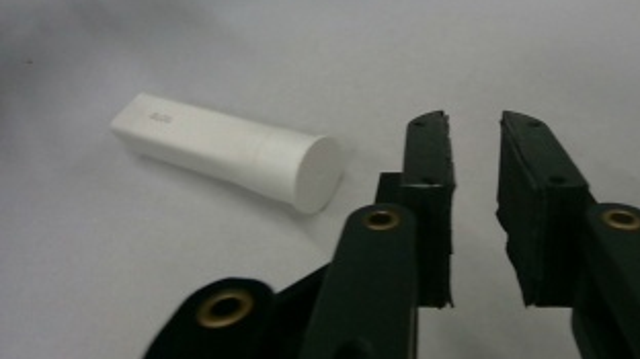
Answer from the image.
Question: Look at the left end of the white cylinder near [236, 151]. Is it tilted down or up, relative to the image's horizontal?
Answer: up

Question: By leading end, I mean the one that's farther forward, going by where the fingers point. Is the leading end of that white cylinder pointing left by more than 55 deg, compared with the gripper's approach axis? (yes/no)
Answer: yes

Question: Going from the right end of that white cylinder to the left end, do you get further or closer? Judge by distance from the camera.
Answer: further

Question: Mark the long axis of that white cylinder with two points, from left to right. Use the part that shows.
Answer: [115, 115] and [338, 181]

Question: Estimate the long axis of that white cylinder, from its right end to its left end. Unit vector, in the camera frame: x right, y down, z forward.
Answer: x=-0.81, y=-0.26, z=0.53

